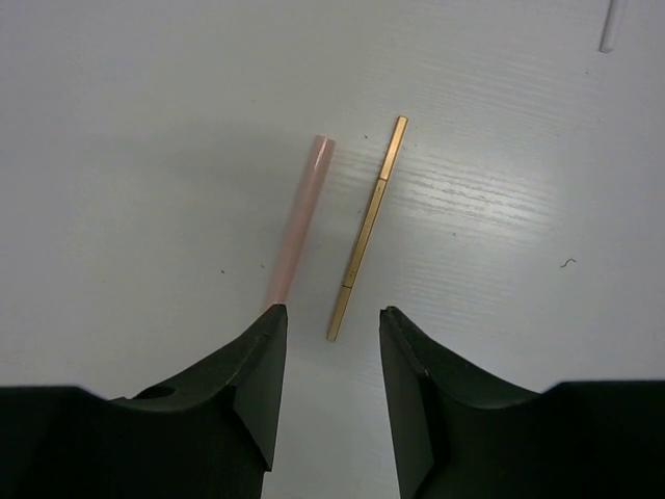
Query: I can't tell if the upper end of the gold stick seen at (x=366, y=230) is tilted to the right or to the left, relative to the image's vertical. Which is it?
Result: right
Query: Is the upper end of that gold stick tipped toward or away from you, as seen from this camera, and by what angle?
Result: 8° toward
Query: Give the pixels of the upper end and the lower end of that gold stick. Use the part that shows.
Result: (x=404, y=116) and (x=329, y=340)
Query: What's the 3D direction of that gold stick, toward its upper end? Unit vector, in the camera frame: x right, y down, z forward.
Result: x=0.30, y=-0.93, z=-0.19
